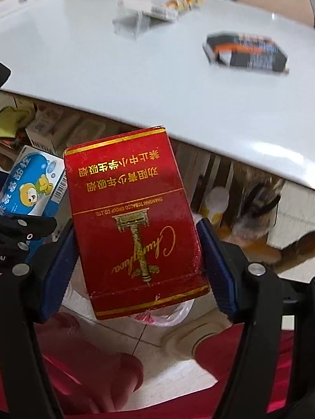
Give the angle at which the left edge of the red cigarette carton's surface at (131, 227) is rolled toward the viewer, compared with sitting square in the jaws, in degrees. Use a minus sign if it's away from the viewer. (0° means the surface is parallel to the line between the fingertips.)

-2

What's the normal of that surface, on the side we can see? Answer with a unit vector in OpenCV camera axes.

x=0.05, y=-0.14, z=-0.99

